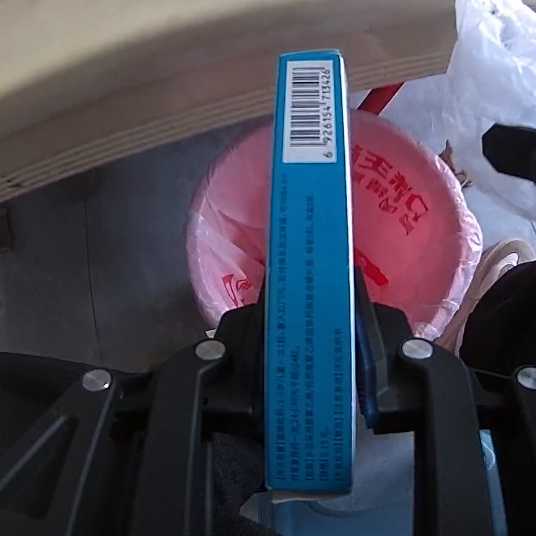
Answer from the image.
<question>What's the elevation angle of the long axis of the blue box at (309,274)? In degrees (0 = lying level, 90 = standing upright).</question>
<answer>0 degrees</answer>
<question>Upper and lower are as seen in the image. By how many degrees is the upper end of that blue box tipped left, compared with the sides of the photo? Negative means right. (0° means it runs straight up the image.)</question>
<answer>0</answer>
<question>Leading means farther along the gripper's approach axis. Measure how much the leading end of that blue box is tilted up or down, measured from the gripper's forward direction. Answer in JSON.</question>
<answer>{"direction": "up", "degrees": 50}</answer>
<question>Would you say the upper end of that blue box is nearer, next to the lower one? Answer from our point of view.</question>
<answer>no</answer>
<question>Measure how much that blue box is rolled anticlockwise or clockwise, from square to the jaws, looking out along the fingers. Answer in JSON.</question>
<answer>{"direction": "none", "degrees": 0}</answer>
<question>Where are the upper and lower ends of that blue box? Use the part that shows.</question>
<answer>(311,50) and (309,494)</answer>
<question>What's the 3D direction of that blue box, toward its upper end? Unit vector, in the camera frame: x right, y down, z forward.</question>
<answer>(0.04, -0.97, 0.22)</answer>
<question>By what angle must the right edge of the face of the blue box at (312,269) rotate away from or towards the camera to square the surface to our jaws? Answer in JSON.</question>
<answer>{"turn": "away", "degrees": 4}</answer>
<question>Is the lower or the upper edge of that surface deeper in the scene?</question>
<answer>the upper edge</answer>
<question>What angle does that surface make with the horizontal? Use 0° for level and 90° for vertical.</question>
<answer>6 degrees</answer>
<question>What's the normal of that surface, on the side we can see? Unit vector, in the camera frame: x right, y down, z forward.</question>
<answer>(-0.17, -0.22, -0.96)</answer>
